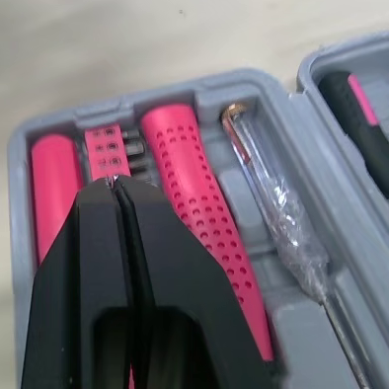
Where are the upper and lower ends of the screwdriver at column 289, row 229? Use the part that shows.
column 229, row 105 and column 369, row 388
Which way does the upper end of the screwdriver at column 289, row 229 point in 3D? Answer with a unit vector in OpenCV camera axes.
[-0.29, -0.86, 0.43]
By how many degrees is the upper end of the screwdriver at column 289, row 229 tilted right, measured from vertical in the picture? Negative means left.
-26
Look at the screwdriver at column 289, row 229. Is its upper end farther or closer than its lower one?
farther
